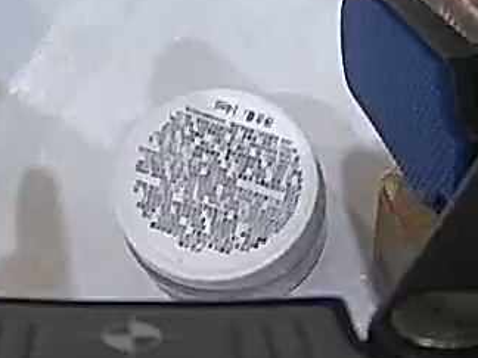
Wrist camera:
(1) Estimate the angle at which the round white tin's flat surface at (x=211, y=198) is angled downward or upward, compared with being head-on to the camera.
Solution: up by 12°
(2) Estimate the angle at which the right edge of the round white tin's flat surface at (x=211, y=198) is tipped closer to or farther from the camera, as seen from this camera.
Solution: closer by 6°
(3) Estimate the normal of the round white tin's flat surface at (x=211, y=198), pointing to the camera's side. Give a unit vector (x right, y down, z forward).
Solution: x=-0.08, y=-0.22, z=-0.97
